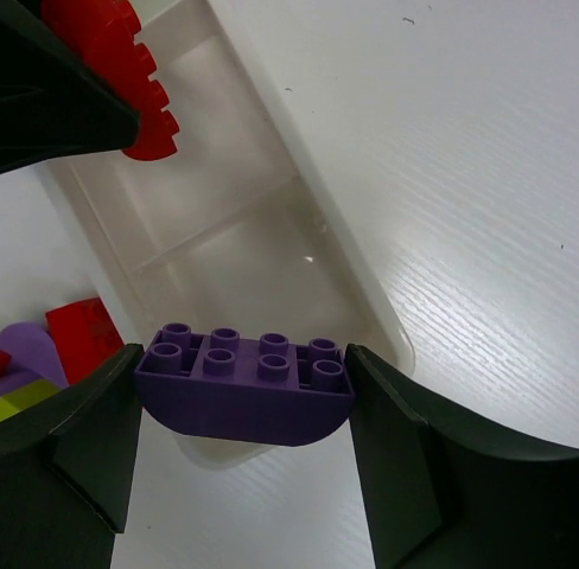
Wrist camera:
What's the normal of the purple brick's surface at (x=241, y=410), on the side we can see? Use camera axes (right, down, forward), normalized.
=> x=0.02, y=0.34, z=-0.94
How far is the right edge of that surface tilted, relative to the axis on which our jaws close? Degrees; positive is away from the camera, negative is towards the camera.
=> -4
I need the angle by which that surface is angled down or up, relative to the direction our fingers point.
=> Up by 28°
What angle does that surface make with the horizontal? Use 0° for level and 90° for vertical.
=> 17°
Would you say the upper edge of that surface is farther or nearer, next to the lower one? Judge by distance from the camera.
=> Nearer
